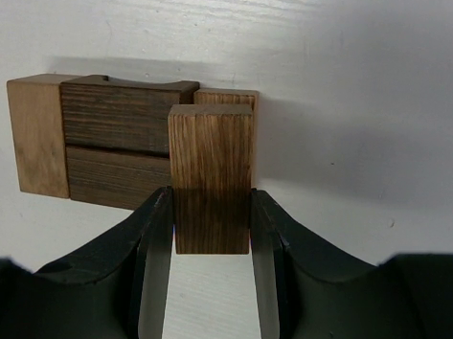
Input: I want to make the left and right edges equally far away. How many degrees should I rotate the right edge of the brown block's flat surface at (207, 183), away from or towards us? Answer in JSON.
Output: {"turn": "away", "degrees": 5}
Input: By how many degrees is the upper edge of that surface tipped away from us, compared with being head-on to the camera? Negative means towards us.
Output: -24
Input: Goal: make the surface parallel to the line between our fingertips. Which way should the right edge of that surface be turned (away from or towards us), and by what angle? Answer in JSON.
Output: {"turn": "away", "degrees": 3}
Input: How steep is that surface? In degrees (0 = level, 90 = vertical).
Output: 10°
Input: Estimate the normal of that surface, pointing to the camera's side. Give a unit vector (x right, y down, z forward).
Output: [-0.03, 0.38, -0.92]
